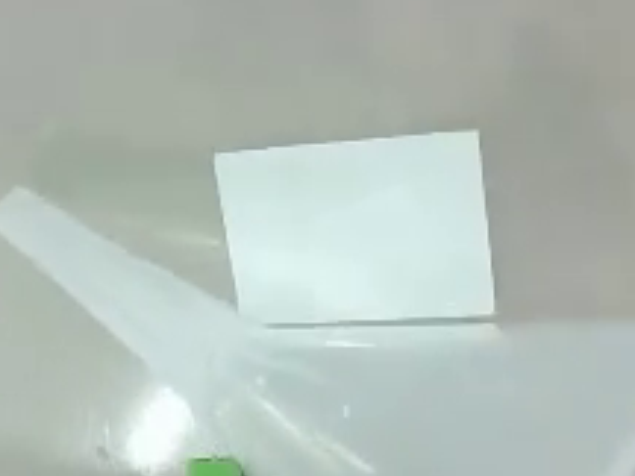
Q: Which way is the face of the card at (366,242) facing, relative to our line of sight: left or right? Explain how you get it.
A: Normal (right, down, forward): [-0.24, 0.30, -0.92]
Result: left
